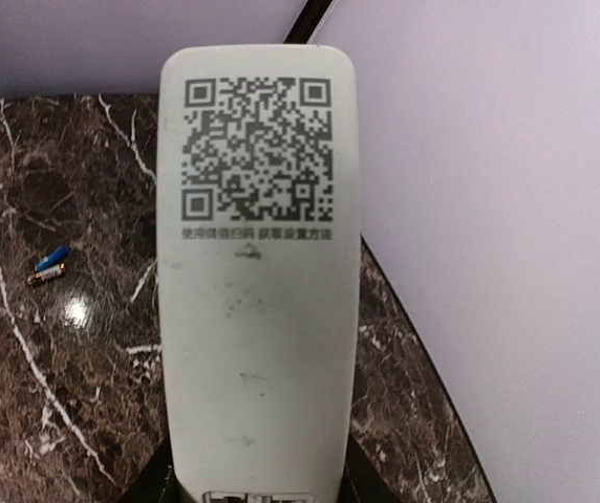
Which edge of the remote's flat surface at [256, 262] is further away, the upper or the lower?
Lower
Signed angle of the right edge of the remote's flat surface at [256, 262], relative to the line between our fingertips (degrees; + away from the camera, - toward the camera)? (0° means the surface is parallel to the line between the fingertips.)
-3
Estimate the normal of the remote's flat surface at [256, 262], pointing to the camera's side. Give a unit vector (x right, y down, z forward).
[0.07, 0.11, -0.99]
